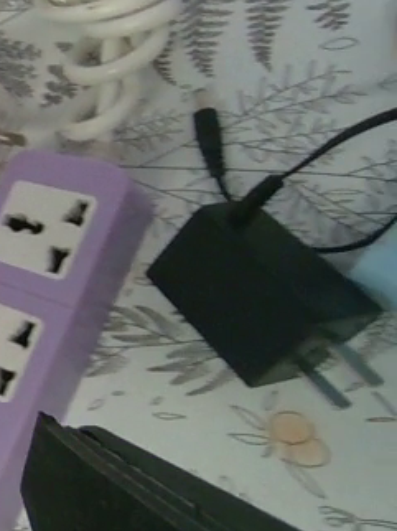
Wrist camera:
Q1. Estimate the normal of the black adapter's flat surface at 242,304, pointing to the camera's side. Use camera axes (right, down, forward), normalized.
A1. [-0.59, 0.08, -0.80]

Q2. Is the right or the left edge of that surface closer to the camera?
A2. right

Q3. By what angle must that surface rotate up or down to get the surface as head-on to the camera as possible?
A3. turn it 8 degrees up

